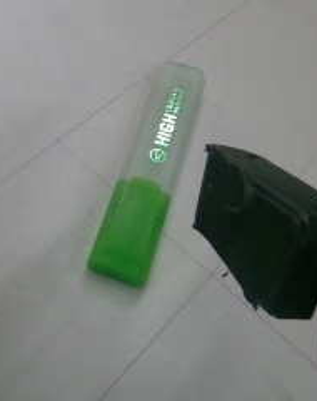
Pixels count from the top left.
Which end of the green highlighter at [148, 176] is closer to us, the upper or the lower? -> Lower
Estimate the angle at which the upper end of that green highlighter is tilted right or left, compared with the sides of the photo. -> 17° right
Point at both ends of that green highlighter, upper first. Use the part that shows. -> [182, 64] and [117, 280]
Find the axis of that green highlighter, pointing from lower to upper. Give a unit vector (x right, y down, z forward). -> x=0.22, y=-0.81, z=0.54
